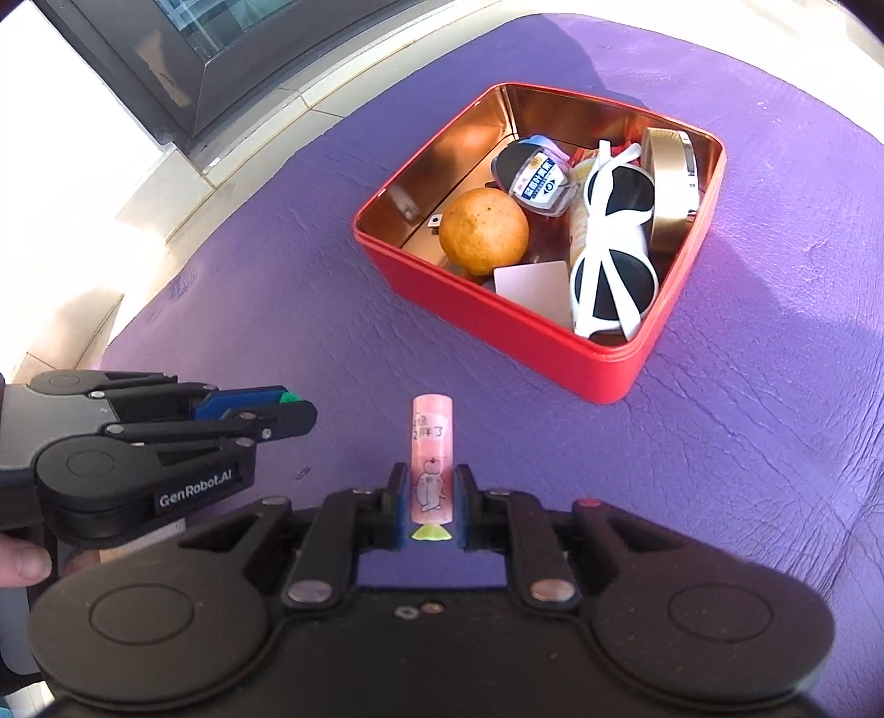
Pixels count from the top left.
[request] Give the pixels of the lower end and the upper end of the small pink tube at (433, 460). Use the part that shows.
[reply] (432, 525) and (434, 394)
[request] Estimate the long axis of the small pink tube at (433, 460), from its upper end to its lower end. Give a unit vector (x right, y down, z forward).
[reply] [0.00, 0.82, -0.58]
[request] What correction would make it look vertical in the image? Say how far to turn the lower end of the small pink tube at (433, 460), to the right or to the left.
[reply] turn it 1° right
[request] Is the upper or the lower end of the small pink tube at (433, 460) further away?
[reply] upper
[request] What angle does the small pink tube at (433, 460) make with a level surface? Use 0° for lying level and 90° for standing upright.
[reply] 9°
